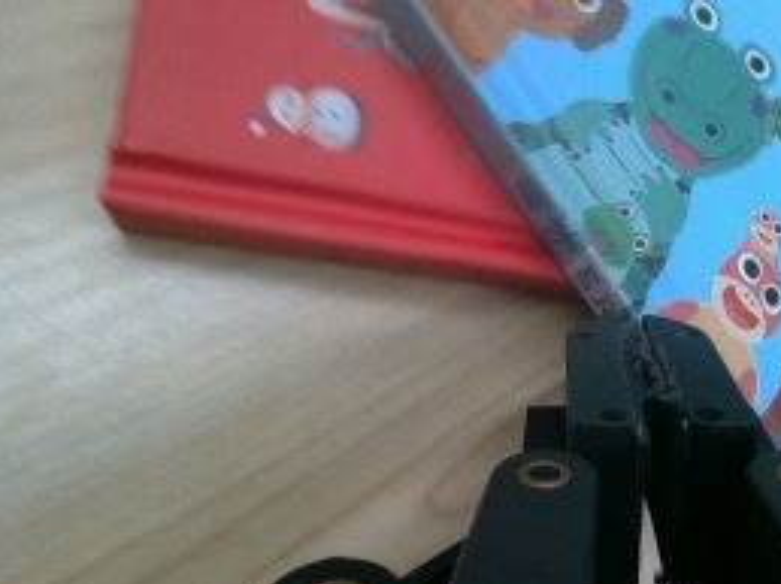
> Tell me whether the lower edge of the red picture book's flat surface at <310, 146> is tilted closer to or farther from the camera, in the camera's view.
Closer
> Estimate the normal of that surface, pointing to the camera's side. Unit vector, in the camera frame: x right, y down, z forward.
[0.18, -0.24, -0.95]
